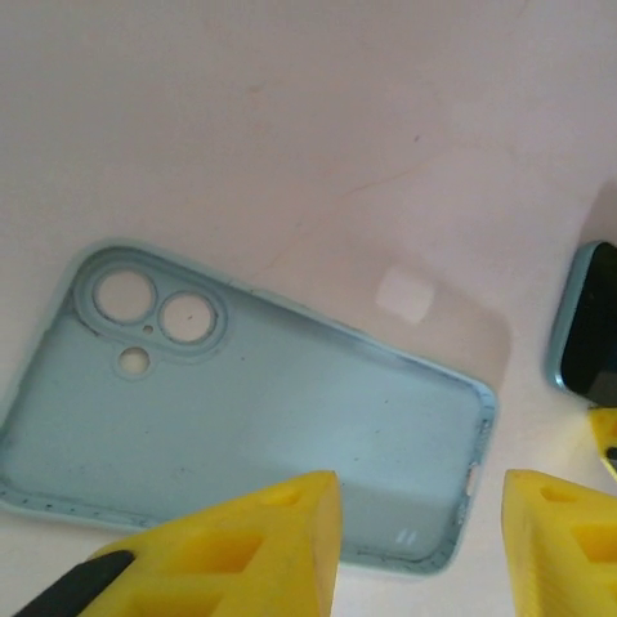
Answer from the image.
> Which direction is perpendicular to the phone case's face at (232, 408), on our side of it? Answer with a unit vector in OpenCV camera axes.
[0.31, -0.06, -0.95]
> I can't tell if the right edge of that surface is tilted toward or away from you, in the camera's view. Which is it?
away
